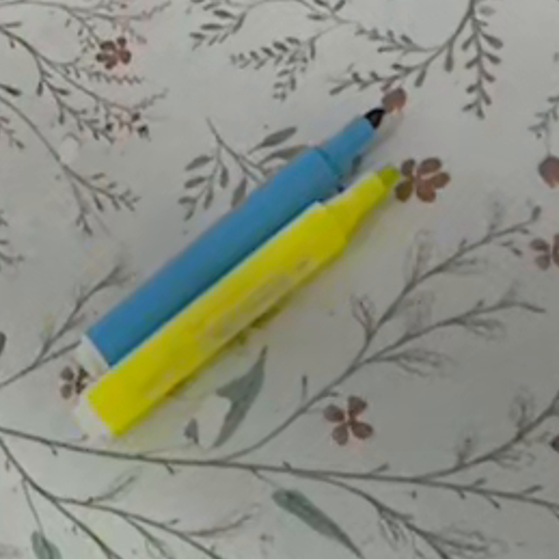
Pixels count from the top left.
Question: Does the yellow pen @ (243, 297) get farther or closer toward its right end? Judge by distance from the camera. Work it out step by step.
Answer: Ends: right (390, 174); left (98, 418)
Axis, left to right (right, down, forward): [0.77, -0.61, 0.19]
Result: farther

